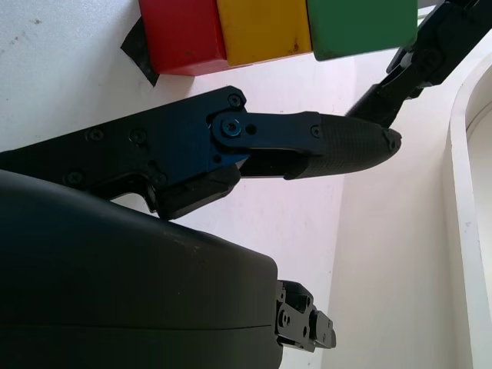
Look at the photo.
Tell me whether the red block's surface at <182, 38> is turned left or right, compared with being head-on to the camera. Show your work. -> Normal (right, down, forward): x=-0.43, y=0.34, z=-0.84
Result: Left.
